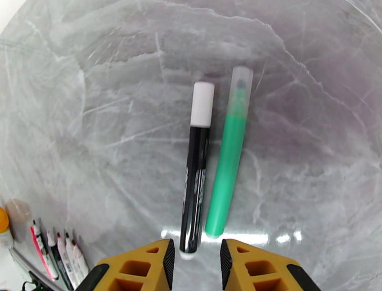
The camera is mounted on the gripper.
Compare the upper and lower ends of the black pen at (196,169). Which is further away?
The lower end.
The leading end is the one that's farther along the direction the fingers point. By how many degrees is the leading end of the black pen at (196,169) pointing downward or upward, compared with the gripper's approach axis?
70° upward.
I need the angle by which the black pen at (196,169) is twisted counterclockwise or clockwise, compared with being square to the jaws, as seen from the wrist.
5° clockwise.
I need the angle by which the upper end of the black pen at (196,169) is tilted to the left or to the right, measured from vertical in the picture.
5° to the right.
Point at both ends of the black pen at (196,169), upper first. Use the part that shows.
(203,81) and (189,255)
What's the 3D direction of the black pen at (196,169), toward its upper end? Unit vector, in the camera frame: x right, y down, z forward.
(0.08, -0.99, -0.11)
